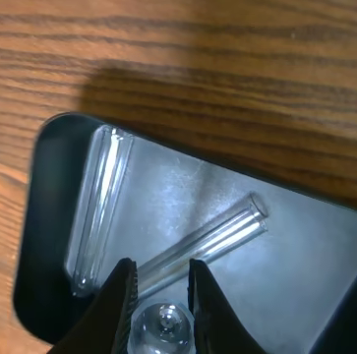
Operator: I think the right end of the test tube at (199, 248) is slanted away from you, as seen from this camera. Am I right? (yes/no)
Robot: No
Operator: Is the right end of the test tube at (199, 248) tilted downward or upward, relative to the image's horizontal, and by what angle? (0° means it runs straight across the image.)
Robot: 30 degrees up
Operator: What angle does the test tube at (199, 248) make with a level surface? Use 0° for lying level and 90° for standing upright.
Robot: 2 degrees
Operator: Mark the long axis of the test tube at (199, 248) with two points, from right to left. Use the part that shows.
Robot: (266, 209) and (132, 286)
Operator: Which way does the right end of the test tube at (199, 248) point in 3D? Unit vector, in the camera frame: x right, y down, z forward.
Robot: (0.80, -0.54, -0.25)
